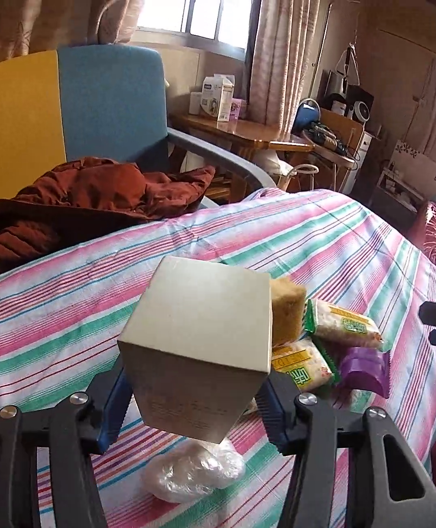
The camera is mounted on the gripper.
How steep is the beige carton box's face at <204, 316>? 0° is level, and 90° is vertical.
4 degrees
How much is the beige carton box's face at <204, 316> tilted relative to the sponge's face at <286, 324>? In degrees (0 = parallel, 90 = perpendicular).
67 degrees
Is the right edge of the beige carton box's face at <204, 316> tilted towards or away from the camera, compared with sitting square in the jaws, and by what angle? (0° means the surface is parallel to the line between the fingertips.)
2 degrees away
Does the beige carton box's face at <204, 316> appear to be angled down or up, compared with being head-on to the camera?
up
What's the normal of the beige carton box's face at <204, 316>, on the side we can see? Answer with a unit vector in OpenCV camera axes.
(0.12, -0.77, -0.63)
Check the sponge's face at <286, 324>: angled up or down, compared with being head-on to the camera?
down
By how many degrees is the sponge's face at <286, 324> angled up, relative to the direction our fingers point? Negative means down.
-5
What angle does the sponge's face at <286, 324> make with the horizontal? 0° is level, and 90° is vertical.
64 degrees
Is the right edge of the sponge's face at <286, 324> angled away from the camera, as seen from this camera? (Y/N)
Y
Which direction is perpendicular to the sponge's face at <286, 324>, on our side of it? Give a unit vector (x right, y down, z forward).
(0.38, 0.27, -0.89)
